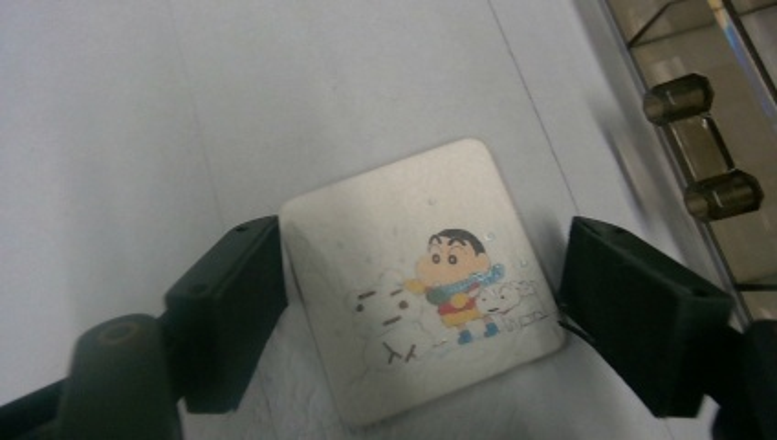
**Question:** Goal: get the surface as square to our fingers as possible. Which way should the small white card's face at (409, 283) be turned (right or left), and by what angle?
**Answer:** turn it right by 2°

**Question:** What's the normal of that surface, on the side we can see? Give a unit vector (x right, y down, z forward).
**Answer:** [-0.02, -0.20, -0.98]

